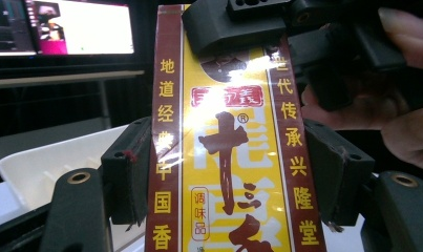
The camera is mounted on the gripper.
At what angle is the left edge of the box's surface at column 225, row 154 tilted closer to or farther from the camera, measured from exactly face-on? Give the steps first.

Normal (right, down, forward): x=0.02, y=-0.35, z=-0.94
Result: closer by 5 degrees

